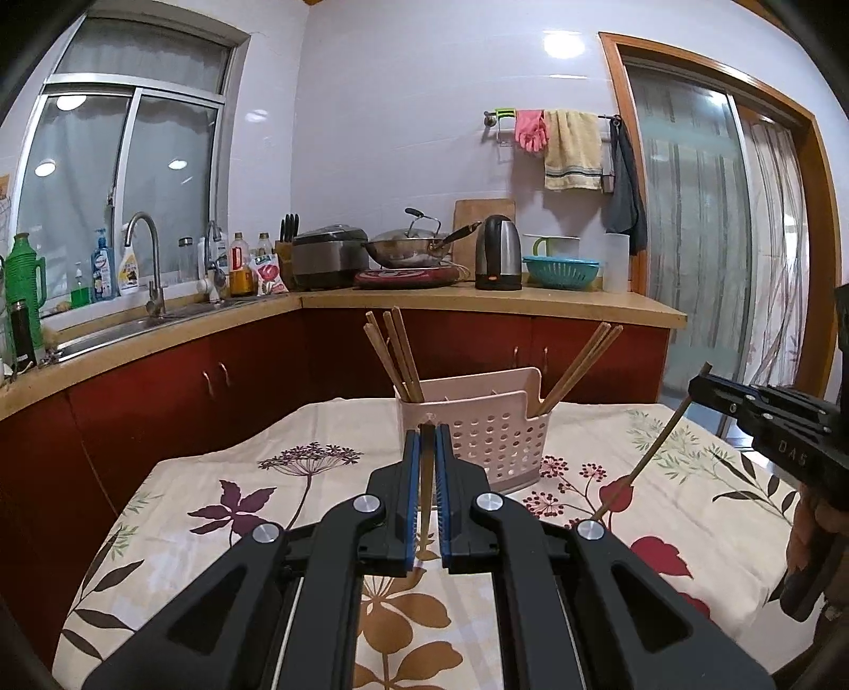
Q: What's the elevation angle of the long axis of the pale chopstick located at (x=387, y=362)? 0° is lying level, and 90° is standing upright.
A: 64 deg
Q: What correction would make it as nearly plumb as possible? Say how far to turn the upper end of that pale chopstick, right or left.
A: turn it 20 deg right
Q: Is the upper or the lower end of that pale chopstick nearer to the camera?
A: the upper end
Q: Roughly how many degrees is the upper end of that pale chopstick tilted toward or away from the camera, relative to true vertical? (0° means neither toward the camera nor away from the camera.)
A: 18 deg toward the camera
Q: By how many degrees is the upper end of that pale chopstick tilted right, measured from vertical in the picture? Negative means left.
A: -27
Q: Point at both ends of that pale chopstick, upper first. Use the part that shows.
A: (x=367, y=322) and (x=408, y=402)
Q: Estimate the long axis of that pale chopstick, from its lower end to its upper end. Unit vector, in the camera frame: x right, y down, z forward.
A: [-0.31, -0.77, -0.56]
